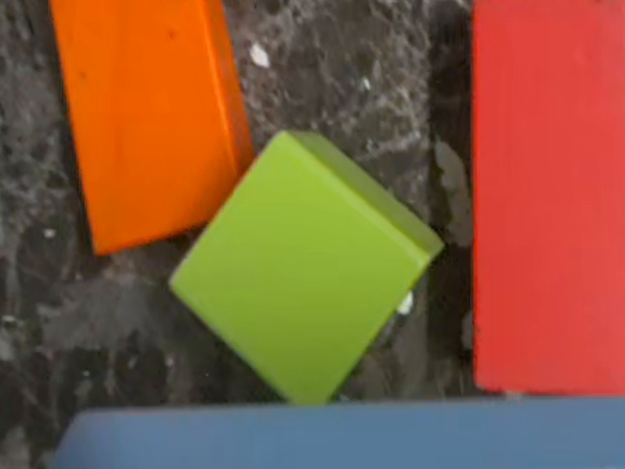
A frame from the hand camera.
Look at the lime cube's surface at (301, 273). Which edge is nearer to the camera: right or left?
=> right
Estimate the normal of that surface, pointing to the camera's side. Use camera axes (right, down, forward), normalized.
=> (-0.22, 0.05, -0.97)
